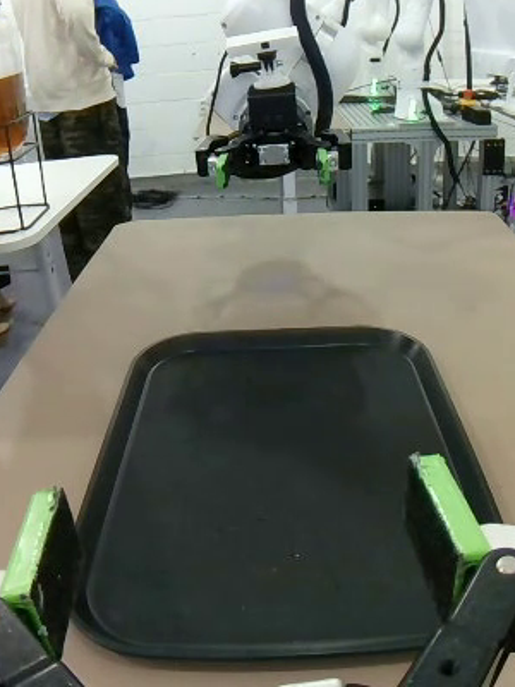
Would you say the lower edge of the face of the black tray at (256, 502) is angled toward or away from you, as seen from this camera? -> toward
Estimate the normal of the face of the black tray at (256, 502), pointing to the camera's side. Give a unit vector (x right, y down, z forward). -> (-0.04, -0.86, -0.51)
